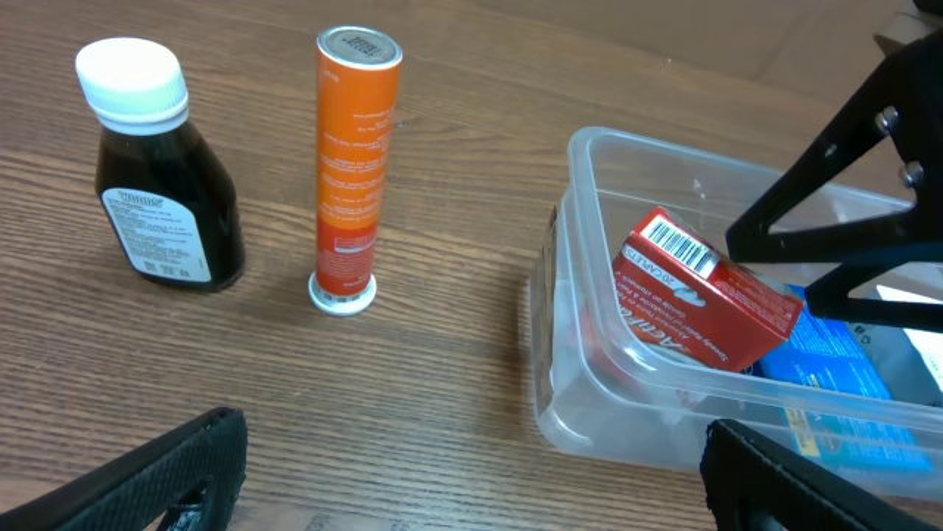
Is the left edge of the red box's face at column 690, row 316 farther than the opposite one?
yes
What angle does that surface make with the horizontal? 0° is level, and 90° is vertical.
88°
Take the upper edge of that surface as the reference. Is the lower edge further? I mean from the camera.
yes
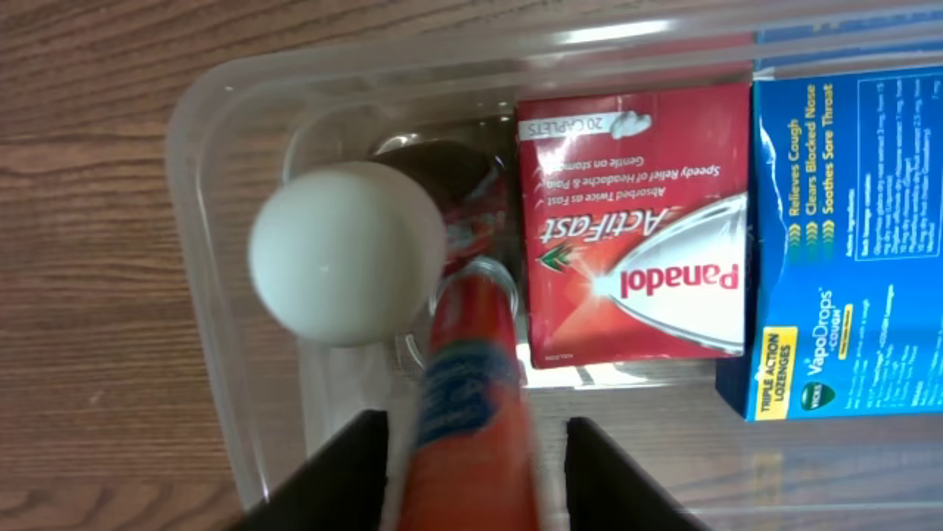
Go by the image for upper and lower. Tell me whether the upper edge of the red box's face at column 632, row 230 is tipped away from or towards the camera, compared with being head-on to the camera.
towards
